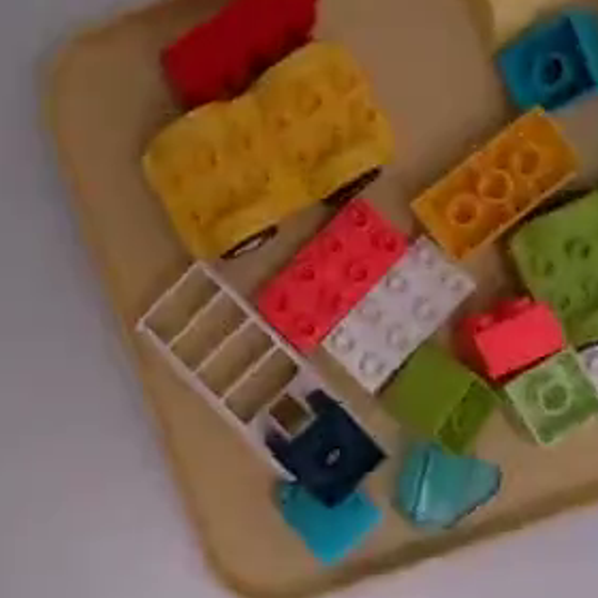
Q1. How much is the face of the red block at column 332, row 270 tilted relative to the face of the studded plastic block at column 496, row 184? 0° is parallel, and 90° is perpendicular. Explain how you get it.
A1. Normal (right, down, forward): [0.08, -0.10, -0.99]
Other normal: [0.08, -0.05, -1.00]
Result: 3°

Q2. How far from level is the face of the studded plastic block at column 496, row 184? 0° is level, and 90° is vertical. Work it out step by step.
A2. Normal (right, down, forward): [0.08, -0.05, -1.00]
Up: [0.12, -0.03, -0.99]
Result: 3°

